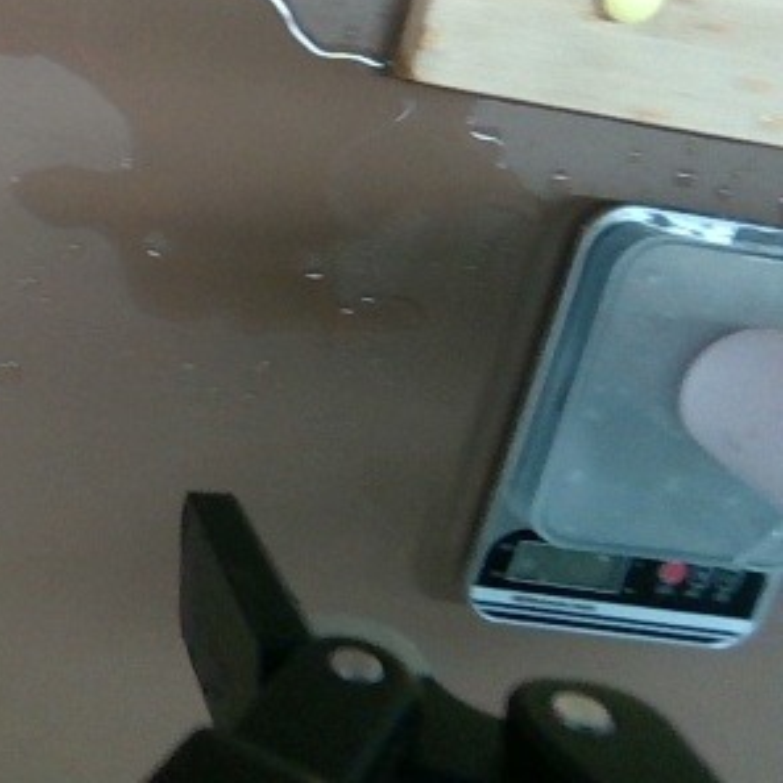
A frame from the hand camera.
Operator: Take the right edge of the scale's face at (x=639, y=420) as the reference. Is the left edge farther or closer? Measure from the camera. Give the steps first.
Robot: Normal (right, down, forward): (0.41, 0.43, -0.81)
Result: Closer
